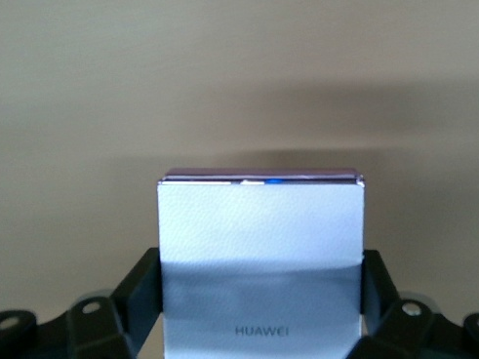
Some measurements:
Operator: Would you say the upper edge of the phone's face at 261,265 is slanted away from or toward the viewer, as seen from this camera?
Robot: toward the viewer
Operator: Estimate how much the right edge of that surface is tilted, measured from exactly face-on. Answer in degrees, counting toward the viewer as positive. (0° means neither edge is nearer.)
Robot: 4
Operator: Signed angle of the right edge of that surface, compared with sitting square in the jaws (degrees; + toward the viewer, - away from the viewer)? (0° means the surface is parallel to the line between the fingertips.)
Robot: 0
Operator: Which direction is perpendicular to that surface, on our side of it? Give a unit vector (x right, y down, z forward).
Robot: (-0.12, 0.21, -0.97)
